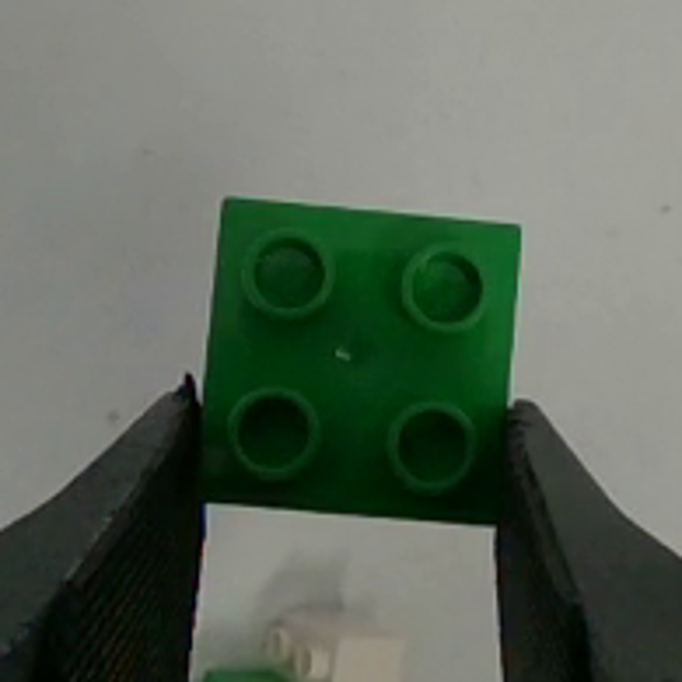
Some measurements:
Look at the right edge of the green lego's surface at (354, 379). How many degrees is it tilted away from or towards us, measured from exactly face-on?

1° towards us.

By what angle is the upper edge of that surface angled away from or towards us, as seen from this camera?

3° towards us.

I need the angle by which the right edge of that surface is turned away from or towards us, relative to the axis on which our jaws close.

1° away from us.

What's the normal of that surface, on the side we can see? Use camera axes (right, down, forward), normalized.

[-0.04, 0.03, -1.00]

